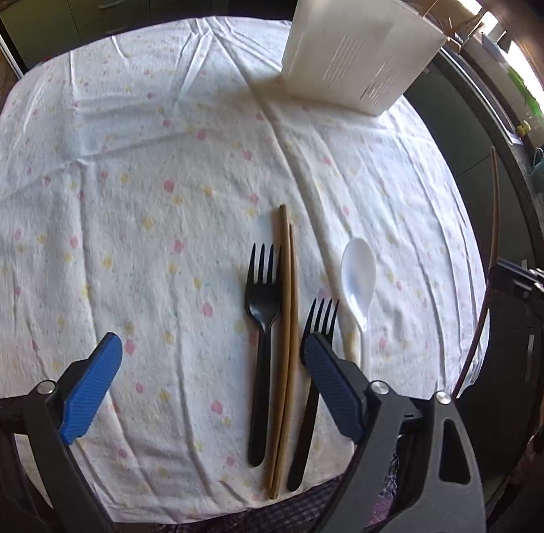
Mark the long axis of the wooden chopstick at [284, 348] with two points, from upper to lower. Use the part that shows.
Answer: [284, 204] and [267, 488]
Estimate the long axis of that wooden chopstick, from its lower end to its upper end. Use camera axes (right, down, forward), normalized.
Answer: [0.00, -0.98, 0.19]
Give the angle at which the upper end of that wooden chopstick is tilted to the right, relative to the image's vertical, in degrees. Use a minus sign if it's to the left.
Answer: 3
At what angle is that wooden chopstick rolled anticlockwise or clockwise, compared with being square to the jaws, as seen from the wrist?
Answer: clockwise by 3°
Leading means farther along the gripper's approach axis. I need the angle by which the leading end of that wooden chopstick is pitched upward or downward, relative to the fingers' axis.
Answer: up by 64°
